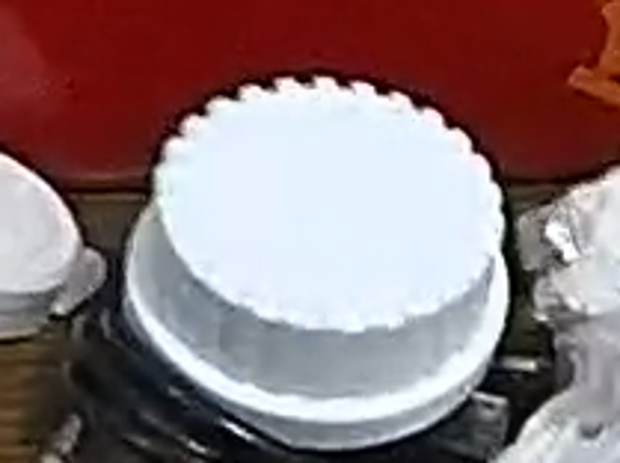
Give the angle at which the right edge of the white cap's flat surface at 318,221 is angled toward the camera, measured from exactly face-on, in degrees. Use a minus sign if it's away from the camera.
-8
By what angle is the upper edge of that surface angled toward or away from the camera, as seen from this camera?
away by 42 degrees
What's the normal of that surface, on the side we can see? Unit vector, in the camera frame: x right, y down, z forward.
x=0.11, y=-0.66, z=-0.75
